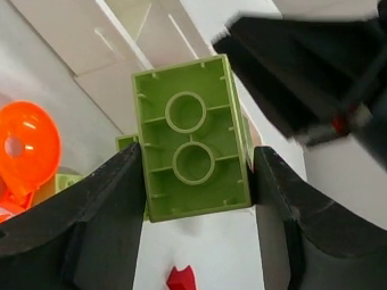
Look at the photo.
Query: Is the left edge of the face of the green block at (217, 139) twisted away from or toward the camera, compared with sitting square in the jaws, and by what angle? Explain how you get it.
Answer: Normal (right, down, forward): (-0.19, -0.14, -0.97)
Line between the fingertips: (1.00, 0.00, -0.07)
Result: away by 7°
